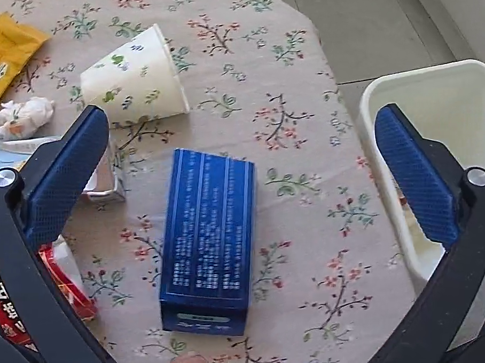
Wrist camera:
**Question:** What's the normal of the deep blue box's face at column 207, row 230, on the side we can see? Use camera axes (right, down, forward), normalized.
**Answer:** (0.09, -0.22, -0.97)

